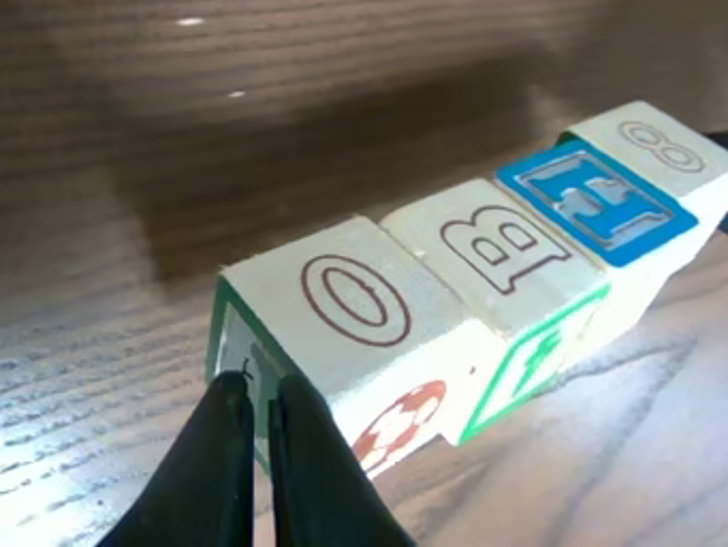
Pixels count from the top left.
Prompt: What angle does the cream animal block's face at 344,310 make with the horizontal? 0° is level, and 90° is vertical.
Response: 54 degrees

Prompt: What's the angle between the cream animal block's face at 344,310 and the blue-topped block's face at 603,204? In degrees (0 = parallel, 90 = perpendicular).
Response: 2 degrees

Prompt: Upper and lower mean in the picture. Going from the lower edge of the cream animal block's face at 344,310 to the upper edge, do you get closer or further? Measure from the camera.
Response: further

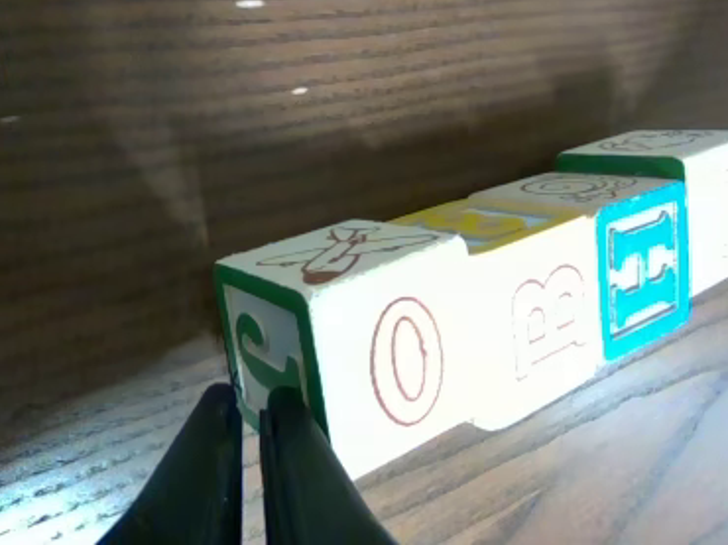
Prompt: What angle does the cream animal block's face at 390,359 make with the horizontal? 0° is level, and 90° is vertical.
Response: 4 degrees

